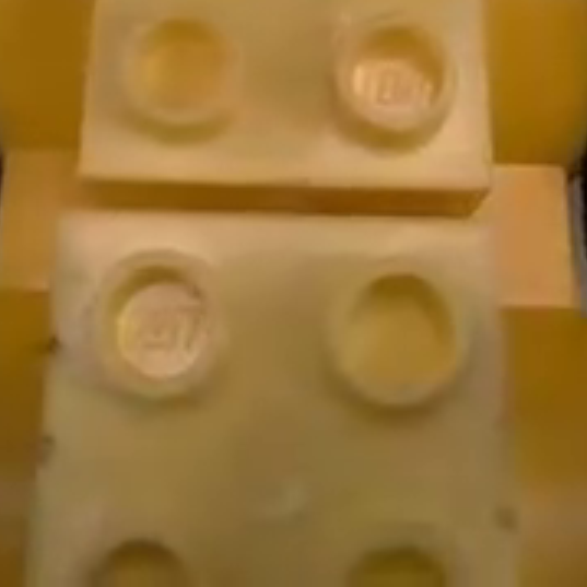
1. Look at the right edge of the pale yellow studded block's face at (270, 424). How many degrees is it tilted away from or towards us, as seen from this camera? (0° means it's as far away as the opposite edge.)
0°
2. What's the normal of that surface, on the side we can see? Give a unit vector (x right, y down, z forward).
[0.02, -0.11, -0.99]
